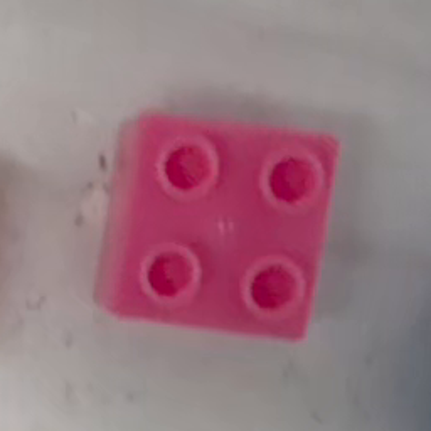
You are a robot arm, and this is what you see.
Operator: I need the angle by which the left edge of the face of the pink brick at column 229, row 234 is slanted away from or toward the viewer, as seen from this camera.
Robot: Toward by 14 degrees.
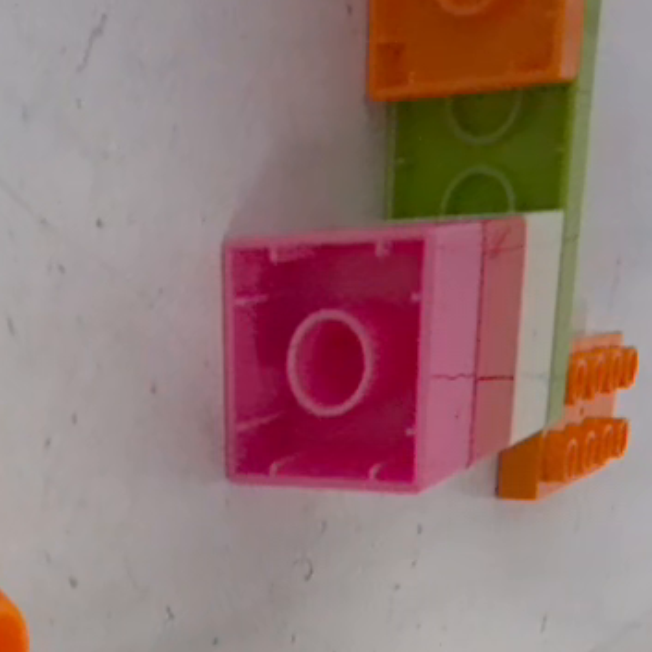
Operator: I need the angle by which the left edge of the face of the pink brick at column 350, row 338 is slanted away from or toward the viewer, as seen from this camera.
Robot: Away by 26 degrees.
